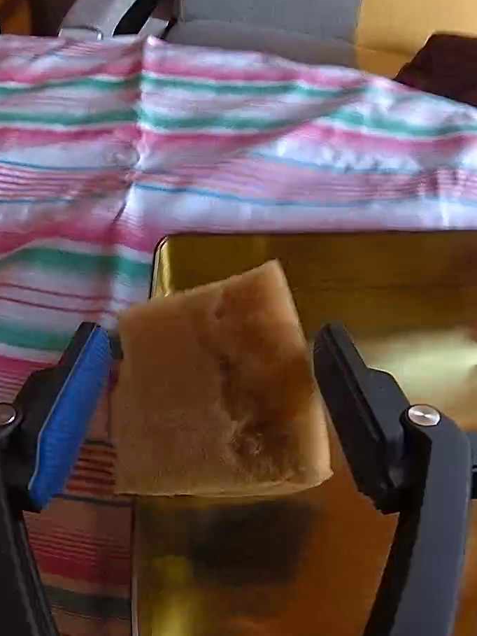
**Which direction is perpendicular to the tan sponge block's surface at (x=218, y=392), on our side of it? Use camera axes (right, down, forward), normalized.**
(-0.17, -0.28, -0.95)

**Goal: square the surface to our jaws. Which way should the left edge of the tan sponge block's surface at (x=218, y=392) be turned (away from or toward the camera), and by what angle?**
Turn it toward the camera by 14 deg

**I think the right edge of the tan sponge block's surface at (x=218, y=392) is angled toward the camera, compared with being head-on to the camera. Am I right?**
Yes

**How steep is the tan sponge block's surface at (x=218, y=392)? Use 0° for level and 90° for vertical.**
18 deg

